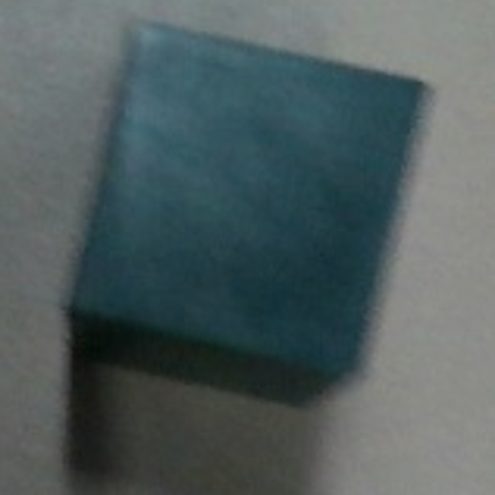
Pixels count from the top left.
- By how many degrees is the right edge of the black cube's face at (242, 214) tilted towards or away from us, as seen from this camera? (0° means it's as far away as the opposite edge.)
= Away from us by 6 deg.
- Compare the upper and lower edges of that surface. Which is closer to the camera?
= The lower edge.
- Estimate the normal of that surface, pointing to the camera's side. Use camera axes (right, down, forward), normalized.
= x=0.11, y=-0.18, z=-0.98
